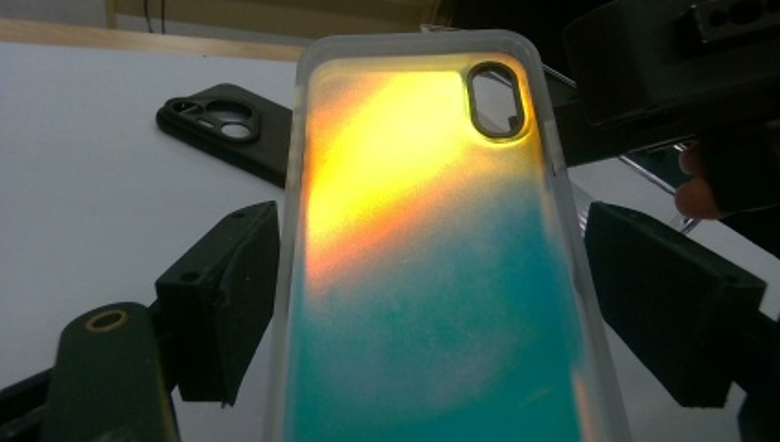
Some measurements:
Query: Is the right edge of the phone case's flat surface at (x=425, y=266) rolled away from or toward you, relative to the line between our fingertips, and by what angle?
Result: 4 degrees toward.
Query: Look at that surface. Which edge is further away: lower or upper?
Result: Upper.
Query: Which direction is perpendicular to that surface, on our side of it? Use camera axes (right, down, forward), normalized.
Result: x=-0.07, y=-0.35, z=-0.93
